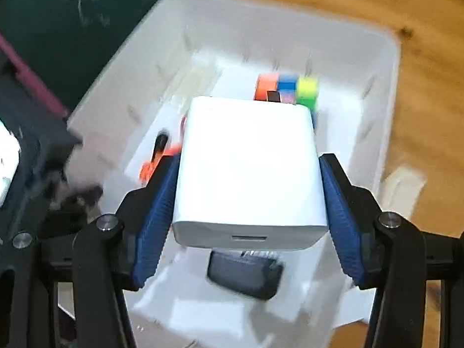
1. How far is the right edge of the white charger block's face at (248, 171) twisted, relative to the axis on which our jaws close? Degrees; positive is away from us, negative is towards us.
6
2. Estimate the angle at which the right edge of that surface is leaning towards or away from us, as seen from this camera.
7 deg away
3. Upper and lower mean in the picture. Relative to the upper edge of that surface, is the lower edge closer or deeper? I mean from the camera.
closer
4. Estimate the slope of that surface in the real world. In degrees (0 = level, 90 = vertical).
13 deg
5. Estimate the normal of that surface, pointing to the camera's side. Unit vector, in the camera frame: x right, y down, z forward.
[0.07, -0.44, -0.90]
